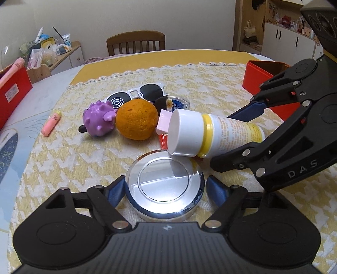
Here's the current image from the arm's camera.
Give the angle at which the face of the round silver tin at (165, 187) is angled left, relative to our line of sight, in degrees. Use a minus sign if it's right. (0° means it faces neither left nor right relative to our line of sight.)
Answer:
3
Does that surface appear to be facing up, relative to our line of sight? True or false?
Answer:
True.
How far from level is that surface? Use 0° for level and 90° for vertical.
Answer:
5°.
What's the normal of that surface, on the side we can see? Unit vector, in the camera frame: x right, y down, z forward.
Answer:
[-0.03, -0.64, -0.76]
